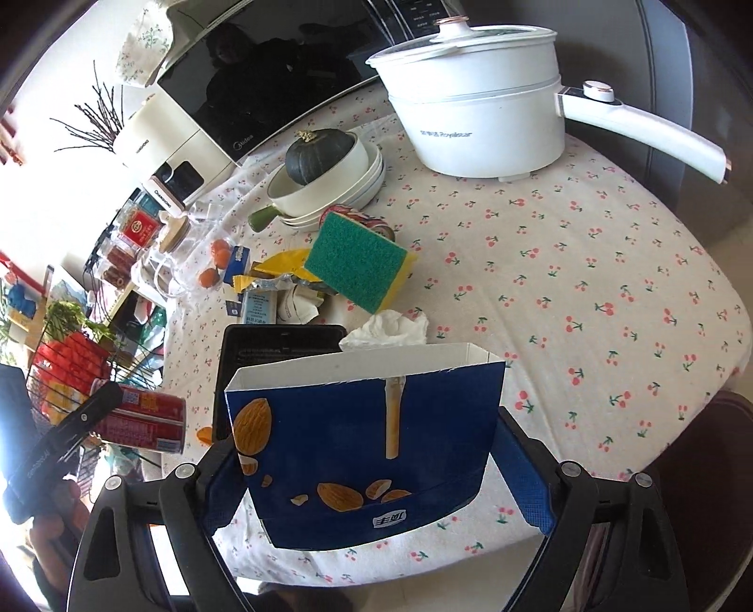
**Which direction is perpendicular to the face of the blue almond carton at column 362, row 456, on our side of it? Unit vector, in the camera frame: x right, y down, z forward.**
x=0.29, y=0.04, z=-0.96

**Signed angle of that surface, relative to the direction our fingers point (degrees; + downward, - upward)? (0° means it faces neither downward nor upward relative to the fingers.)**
-8

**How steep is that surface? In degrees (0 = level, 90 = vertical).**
55°

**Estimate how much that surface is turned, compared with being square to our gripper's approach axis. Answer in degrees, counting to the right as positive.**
17

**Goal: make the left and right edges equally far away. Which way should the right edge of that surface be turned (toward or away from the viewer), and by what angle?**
turn it 17° toward the viewer

